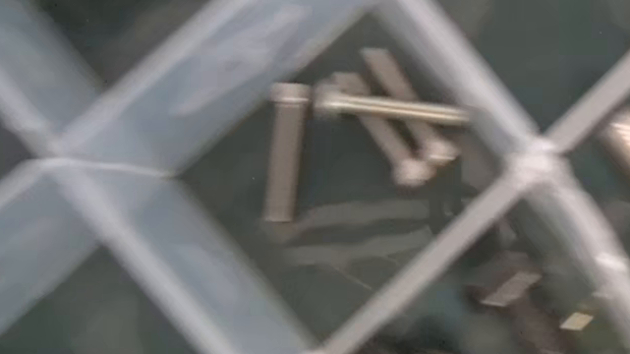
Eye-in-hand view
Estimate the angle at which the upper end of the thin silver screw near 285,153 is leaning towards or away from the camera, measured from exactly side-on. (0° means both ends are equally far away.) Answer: 4 degrees away
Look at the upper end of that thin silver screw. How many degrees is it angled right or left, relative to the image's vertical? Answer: 6 degrees right
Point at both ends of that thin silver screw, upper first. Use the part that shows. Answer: 293,82 and 277,223
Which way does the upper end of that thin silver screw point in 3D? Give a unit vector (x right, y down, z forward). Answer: (0.12, -0.99, 0.05)
